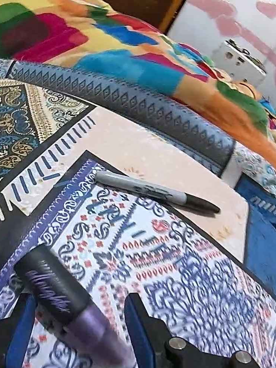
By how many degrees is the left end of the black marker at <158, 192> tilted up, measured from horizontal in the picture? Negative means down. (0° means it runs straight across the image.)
16
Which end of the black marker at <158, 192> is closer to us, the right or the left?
the left end
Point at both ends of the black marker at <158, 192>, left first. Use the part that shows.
<95, 176> and <219, 212>
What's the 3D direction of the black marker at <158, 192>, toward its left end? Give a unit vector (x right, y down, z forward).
x=-0.90, y=-0.23, z=-0.36
